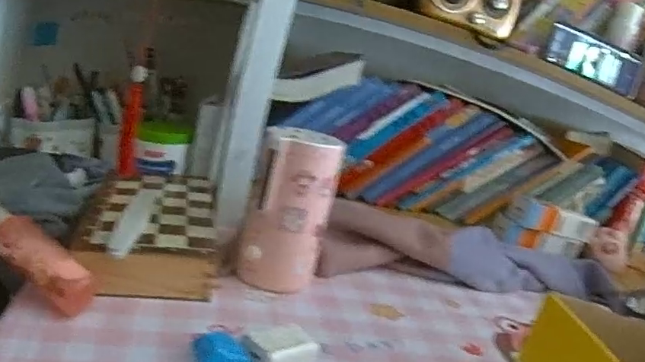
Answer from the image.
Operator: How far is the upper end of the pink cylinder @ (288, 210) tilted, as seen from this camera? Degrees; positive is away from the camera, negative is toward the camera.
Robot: -17
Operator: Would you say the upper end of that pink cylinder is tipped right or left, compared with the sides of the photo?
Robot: right
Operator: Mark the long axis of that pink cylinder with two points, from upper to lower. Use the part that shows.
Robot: (308, 130) and (270, 291)
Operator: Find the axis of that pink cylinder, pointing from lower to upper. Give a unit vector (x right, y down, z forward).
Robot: (0.23, -0.95, -0.22)
